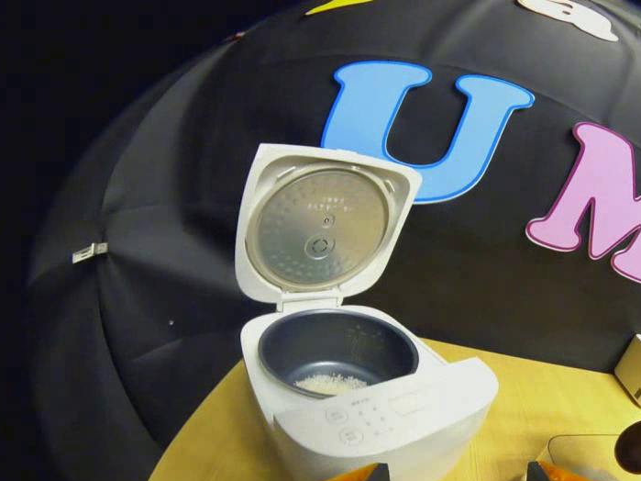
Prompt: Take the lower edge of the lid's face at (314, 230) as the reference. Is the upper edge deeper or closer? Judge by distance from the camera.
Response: closer

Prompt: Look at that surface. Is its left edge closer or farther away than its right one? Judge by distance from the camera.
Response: closer

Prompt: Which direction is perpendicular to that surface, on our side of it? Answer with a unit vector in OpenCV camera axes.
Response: [0.33, 0.34, -0.88]

